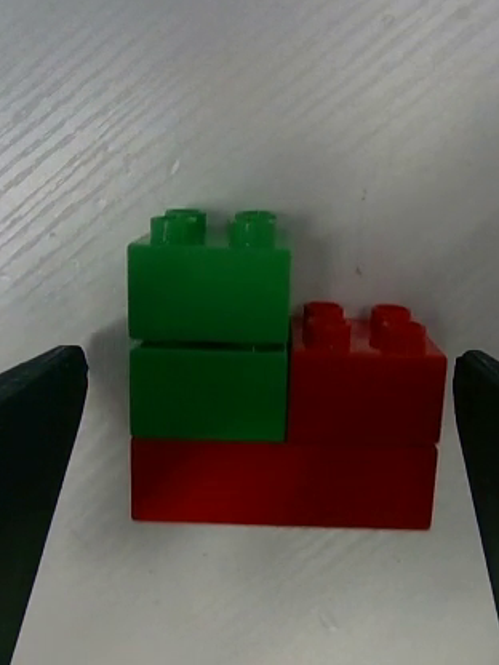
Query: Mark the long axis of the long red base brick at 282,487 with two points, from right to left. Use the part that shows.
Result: 437,491 and 127,483
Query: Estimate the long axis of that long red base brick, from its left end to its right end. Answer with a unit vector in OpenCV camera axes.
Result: (1.00, 0.03, -0.03)
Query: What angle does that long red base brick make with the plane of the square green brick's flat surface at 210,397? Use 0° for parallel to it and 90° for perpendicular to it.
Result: 0°.
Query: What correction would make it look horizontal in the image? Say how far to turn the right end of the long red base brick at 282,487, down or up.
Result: Turn it up by 1°.
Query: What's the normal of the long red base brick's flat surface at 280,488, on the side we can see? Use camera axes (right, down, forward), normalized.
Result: (-0.04, 0.26, -0.96)
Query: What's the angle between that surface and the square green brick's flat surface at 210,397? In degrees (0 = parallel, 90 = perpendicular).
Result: 0°.
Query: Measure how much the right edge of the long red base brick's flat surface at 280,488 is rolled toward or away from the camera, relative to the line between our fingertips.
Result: Away from the camera by 1°.
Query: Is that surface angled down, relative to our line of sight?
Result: Yep.
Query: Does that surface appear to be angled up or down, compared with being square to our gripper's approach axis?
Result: Up.
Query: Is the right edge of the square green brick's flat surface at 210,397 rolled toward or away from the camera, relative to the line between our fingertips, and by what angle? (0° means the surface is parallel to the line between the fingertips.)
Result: Away from the camera by 1°.
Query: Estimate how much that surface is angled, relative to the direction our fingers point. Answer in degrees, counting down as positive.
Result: -39
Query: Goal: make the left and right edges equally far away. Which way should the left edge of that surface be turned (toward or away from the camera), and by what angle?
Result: Turn it toward the camera by 6°.
